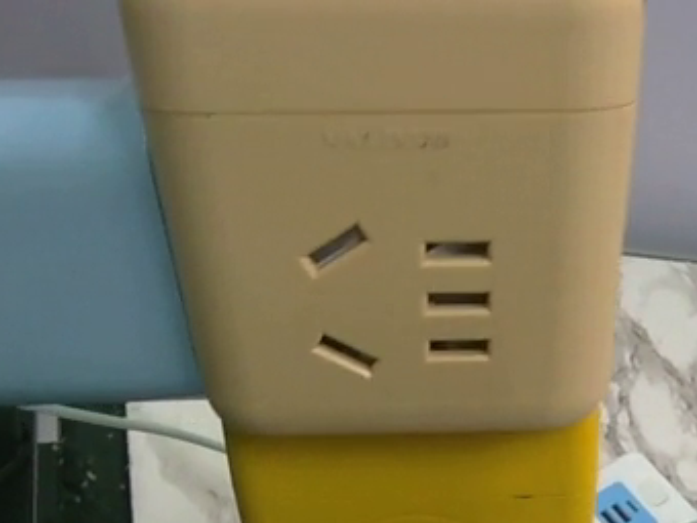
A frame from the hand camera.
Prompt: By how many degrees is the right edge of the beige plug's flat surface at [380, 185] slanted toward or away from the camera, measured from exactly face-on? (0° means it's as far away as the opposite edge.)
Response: Toward by 5°

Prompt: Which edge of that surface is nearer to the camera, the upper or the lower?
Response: Upper

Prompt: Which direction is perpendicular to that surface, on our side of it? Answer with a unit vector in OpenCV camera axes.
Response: (-0.11, 0.33, -0.94)

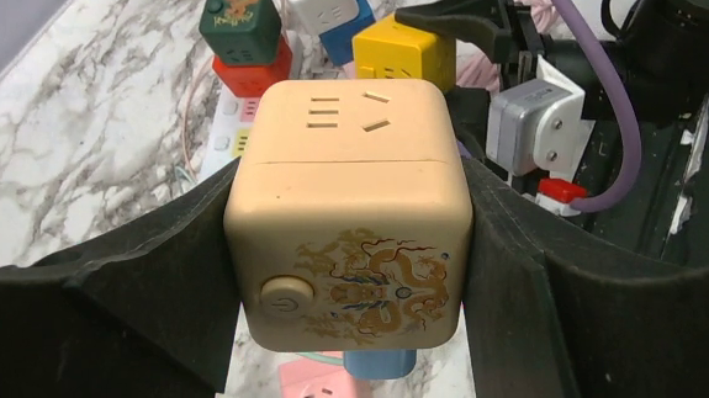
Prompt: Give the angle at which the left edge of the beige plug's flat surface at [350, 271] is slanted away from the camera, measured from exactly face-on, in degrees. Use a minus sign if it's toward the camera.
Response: 3

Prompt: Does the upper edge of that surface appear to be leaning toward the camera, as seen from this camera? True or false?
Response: True

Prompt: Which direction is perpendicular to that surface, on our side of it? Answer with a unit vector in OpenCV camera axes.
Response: (-0.03, 0.64, -0.77)

